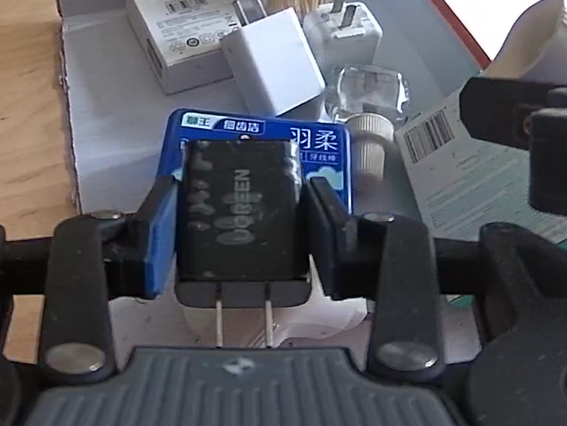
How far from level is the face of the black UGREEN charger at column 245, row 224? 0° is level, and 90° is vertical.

6 degrees

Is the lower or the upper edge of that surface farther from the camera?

Upper

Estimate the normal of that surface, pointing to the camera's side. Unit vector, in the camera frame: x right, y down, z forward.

(0.02, -0.53, -0.85)

